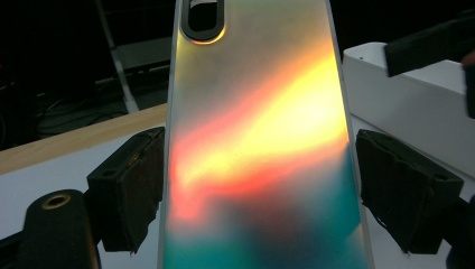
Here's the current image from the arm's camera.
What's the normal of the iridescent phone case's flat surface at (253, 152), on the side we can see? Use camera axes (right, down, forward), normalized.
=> (0.00, -0.24, -0.97)
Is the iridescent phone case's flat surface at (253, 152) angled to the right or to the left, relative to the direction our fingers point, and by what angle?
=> 0 deg.
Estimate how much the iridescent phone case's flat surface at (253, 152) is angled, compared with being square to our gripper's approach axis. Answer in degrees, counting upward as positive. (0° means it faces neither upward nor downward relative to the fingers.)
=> 31
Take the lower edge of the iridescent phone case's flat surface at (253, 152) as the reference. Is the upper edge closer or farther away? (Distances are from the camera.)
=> Farther away.
